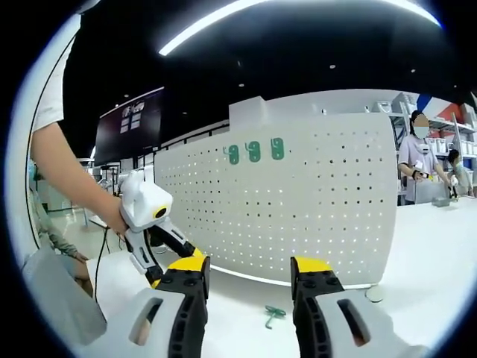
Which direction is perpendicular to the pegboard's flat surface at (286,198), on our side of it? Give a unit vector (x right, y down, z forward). [-0.51, 0.05, -0.86]
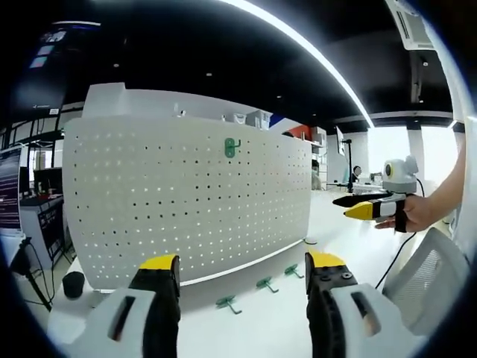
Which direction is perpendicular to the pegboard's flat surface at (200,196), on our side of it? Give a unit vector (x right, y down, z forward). [0.55, 0.05, -0.84]
